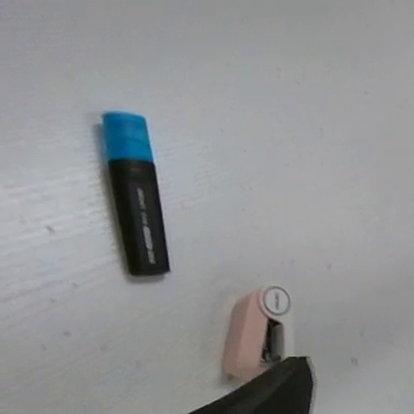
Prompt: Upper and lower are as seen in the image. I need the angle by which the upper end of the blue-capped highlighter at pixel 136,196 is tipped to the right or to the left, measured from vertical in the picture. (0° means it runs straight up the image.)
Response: left by 10 degrees

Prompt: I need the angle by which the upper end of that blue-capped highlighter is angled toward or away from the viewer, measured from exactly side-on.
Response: away by 19 degrees

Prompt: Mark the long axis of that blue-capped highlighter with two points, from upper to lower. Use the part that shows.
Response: 121,112 and 150,275

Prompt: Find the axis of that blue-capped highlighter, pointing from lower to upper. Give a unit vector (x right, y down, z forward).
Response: (-0.13, -0.95, 0.30)

